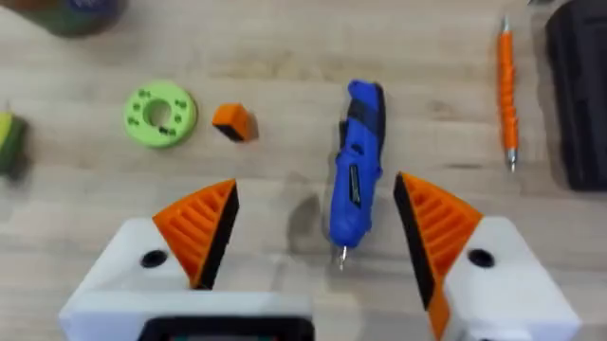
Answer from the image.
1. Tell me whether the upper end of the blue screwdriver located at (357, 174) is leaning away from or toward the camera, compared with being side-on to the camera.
away from the camera
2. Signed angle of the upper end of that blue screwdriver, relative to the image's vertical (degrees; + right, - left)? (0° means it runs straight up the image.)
8
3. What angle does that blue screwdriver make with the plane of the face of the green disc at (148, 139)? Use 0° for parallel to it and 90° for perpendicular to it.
2 degrees
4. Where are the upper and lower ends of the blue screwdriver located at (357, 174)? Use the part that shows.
(371, 81) and (343, 268)
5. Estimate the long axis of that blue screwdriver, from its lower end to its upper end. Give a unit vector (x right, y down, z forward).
(0.18, -0.97, 0.19)
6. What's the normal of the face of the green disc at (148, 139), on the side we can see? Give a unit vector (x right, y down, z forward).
(-0.07, -0.17, -0.98)
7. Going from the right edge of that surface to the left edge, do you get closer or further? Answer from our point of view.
further
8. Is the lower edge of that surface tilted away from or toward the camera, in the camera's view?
toward the camera
